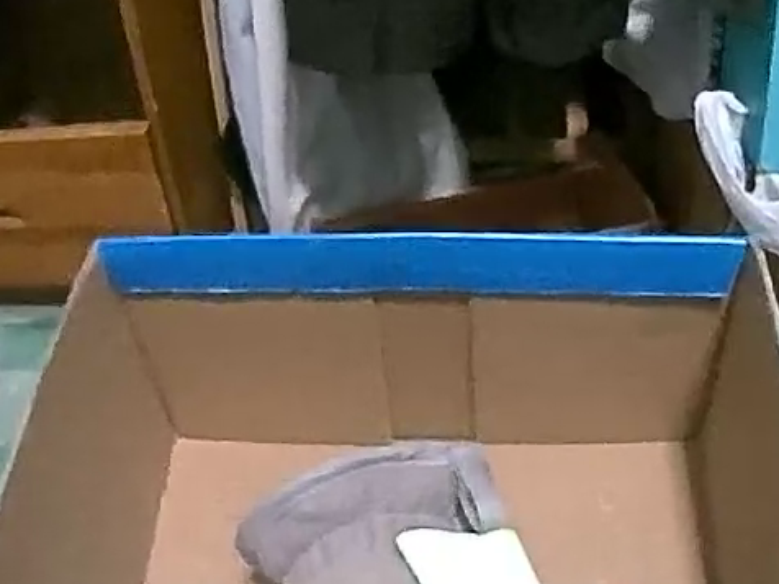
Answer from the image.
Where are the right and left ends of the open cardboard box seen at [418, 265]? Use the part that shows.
[743, 274] and [95, 268]
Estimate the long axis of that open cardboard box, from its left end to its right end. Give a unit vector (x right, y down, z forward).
[0.99, 0.01, -0.12]
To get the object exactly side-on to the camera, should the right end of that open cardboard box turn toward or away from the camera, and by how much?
turn it away from the camera by 6 degrees
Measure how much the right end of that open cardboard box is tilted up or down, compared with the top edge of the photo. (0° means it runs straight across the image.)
0 degrees
